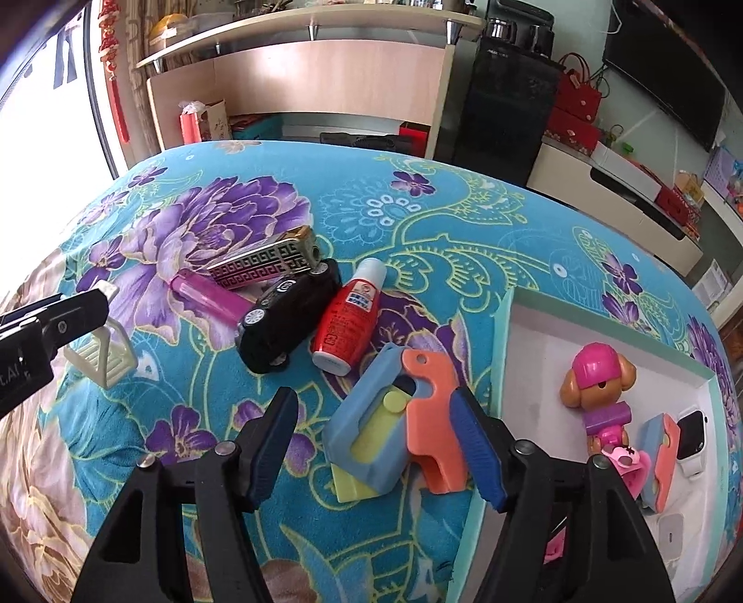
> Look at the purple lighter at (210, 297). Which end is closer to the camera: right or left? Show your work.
Ends: right (246, 319); left (174, 274)
Axis, left to right (right, down, forward): (0.89, 0.40, -0.22)
Result: Right
